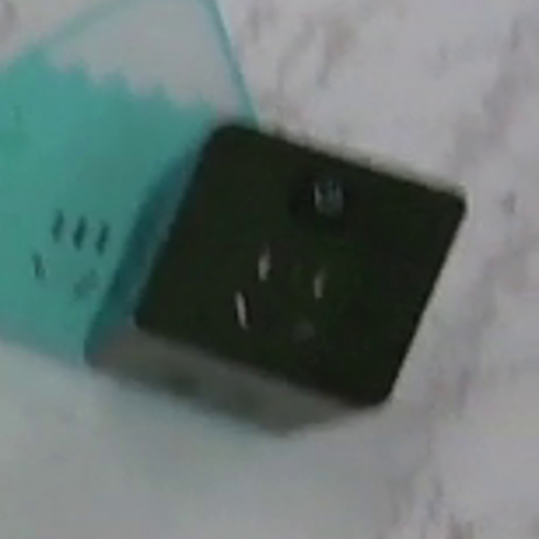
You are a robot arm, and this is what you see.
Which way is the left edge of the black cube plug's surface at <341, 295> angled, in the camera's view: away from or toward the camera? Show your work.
Normal (right, down, forward): (0.32, -0.23, -0.92)
Result: Toward.
